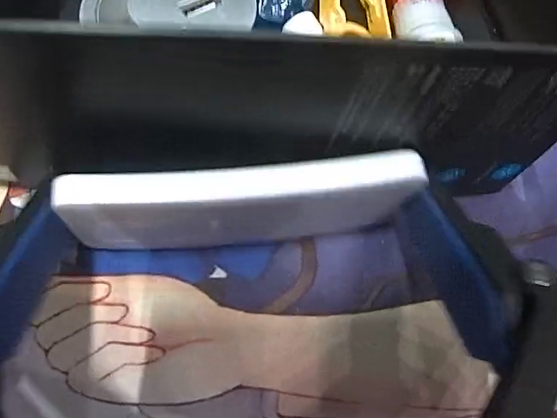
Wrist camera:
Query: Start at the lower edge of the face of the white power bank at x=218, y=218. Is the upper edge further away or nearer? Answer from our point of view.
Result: nearer
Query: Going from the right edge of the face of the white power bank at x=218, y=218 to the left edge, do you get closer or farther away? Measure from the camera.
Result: closer
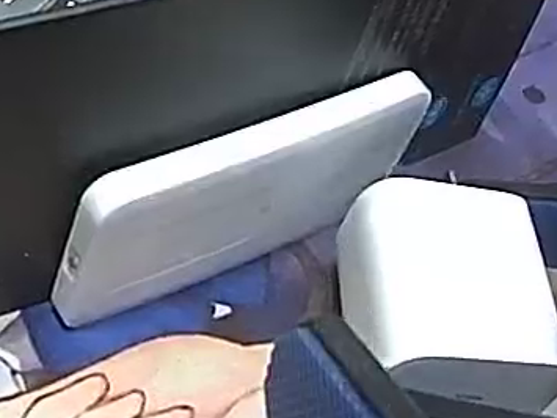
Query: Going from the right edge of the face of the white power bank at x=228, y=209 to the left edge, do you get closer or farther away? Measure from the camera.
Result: closer
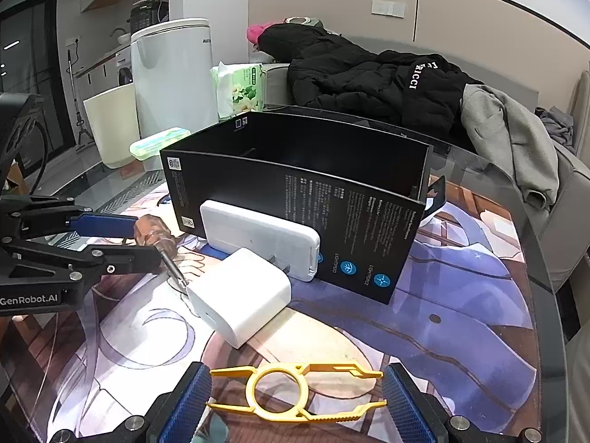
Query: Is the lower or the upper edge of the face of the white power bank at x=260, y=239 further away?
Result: lower
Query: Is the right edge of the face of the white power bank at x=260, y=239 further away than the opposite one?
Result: nope
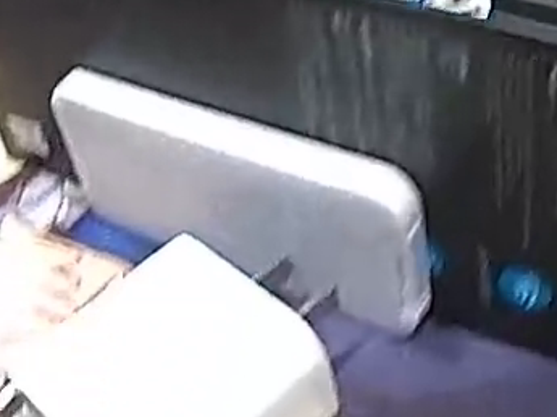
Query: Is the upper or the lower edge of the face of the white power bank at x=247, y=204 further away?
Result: lower
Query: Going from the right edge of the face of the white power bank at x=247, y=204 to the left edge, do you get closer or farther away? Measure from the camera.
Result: farther away
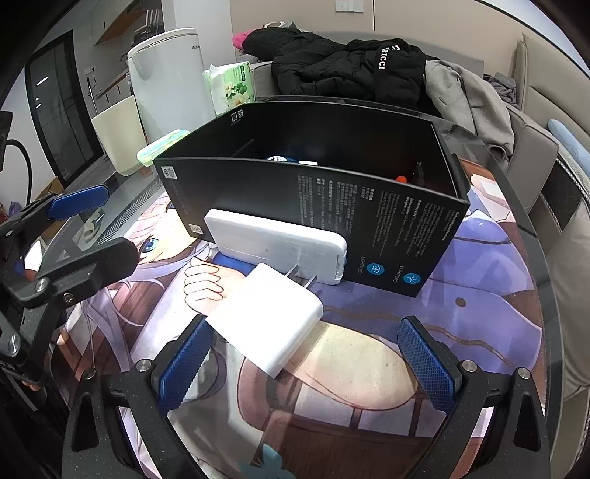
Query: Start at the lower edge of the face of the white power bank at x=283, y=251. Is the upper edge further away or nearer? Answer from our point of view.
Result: nearer
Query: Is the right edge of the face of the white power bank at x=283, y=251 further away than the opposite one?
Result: nope
